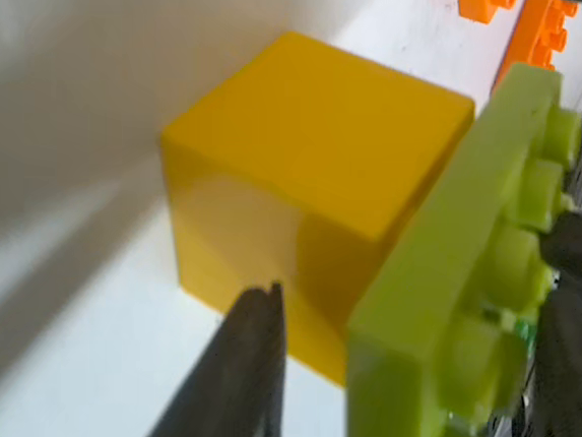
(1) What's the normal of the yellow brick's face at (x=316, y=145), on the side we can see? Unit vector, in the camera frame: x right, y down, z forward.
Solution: (-0.11, -0.67, -0.74)
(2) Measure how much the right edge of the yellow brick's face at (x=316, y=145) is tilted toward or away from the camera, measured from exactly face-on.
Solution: 7° toward.
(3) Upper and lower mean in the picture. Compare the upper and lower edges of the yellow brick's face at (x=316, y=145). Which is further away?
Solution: Upper.
